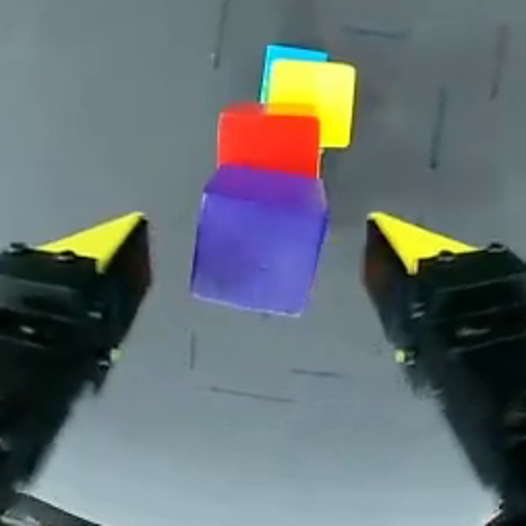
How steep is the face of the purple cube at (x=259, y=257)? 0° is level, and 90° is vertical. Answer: 5 deg.
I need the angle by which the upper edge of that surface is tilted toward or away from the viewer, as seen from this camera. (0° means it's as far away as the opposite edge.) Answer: Toward by 29 deg.
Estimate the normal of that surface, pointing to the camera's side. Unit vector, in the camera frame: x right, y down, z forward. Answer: [-0.05, 0.49, -0.87]
